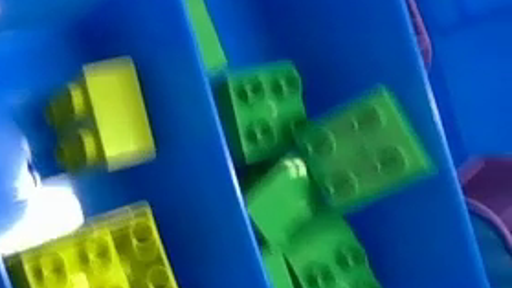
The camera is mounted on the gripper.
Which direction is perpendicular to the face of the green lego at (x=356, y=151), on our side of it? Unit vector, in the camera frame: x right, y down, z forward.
[-0.32, -0.04, -0.95]

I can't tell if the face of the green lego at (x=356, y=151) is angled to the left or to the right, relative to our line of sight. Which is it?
left

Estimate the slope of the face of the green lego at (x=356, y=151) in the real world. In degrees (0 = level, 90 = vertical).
55°

